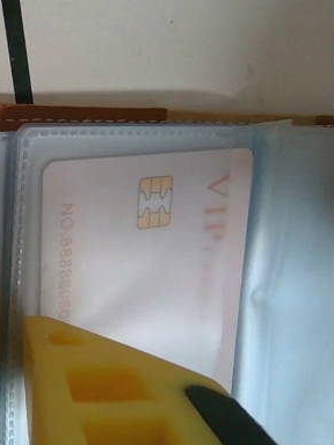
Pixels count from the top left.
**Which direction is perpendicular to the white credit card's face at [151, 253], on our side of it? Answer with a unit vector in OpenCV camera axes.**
(0.66, 0.28, -0.69)

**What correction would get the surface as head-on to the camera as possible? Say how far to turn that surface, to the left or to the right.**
turn it 43° to the left

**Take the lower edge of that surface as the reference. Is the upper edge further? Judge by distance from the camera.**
nope

